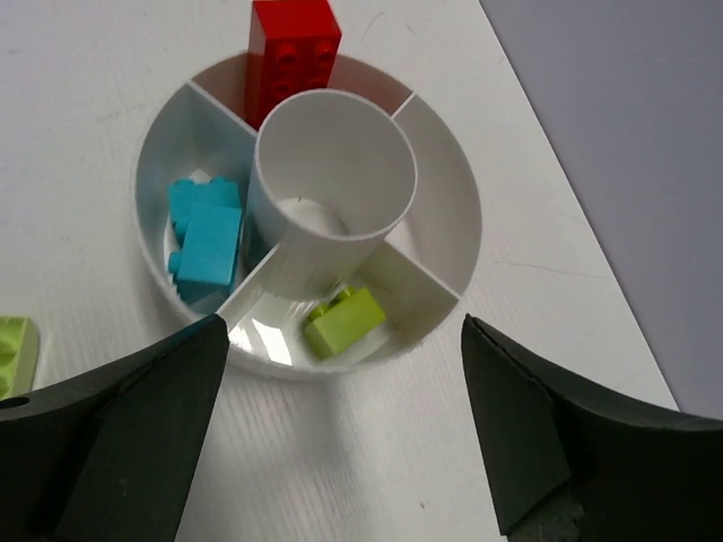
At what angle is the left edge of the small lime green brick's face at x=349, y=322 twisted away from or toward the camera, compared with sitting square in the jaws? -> Toward the camera by 14°
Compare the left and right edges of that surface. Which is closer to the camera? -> The left edge
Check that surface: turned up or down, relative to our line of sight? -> Up
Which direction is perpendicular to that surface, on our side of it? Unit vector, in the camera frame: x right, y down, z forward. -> x=0.25, y=-0.27, z=-0.93
